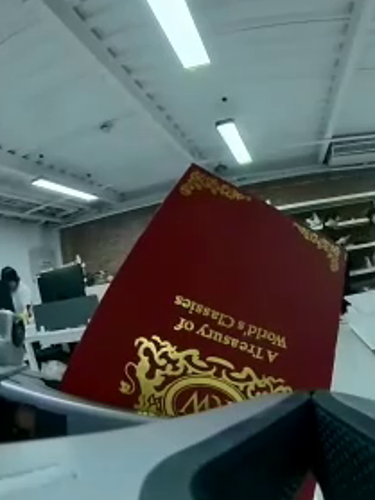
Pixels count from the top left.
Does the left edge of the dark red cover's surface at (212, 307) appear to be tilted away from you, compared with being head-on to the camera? Nope.
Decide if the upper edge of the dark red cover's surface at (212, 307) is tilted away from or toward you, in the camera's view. Away.
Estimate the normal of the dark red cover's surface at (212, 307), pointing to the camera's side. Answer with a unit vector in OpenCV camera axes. x=0.13, y=-0.41, z=-0.90
